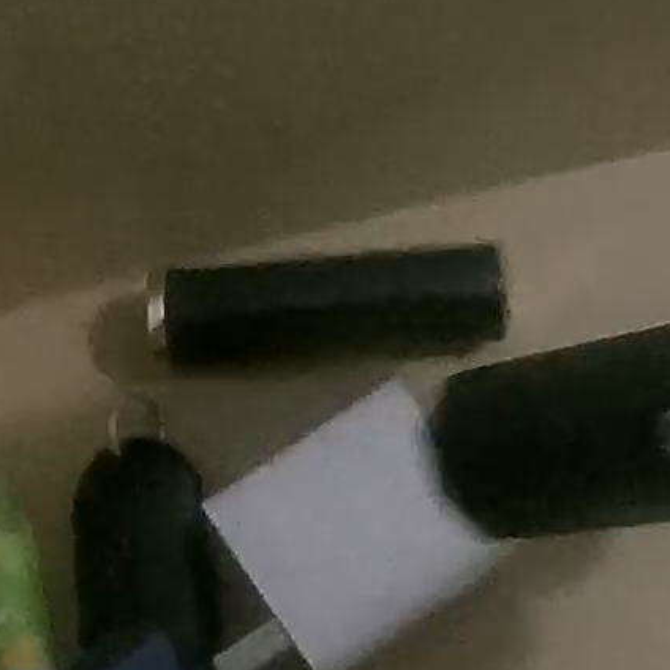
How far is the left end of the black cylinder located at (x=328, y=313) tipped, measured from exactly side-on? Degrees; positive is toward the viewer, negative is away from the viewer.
-1
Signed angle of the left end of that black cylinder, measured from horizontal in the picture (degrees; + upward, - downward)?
-6
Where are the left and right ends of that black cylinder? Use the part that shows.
(x=148, y=334) and (x=509, y=293)
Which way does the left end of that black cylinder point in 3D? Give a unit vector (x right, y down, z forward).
x=-0.99, y=0.11, z=0.01
